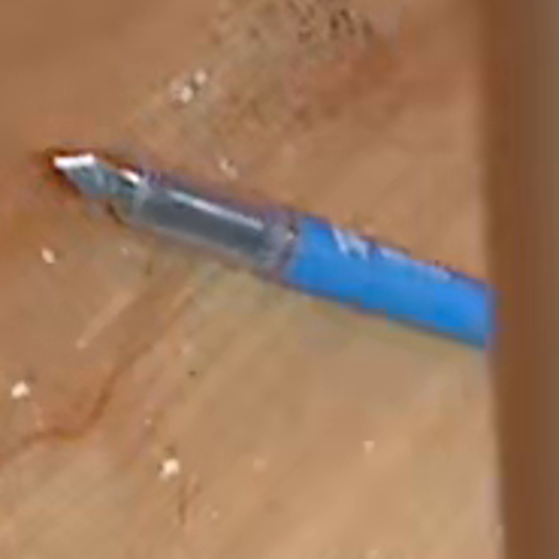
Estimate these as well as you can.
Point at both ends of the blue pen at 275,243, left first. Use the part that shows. 51,164 and 496,322
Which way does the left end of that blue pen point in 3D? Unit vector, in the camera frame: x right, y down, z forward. x=-0.80, y=-0.26, z=-0.54
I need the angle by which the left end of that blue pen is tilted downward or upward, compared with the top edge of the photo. up by 20°
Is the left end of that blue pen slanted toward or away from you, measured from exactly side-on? toward
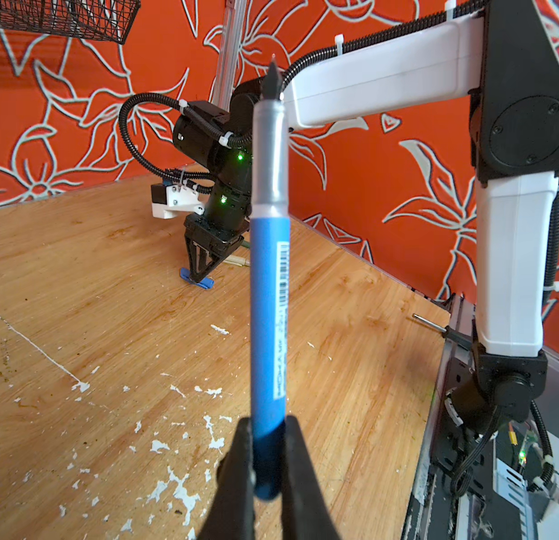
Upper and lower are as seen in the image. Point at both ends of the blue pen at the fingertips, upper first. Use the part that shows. 271,60 and 267,499
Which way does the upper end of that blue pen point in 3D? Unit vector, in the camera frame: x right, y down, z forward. x=0.01, y=-0.99, z=-0.11
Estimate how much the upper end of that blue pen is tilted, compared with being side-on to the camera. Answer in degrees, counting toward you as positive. 10
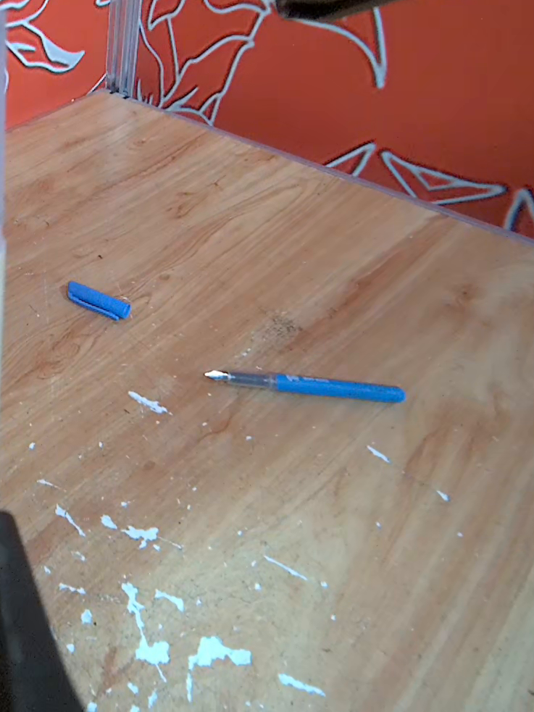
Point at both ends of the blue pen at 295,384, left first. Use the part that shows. 204,375 and 405,395
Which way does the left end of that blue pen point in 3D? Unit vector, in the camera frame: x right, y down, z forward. x=-0.97, y=-0.04, z=-0.23
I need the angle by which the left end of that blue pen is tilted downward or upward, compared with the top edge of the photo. up by 6°
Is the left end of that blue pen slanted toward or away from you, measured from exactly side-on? toward
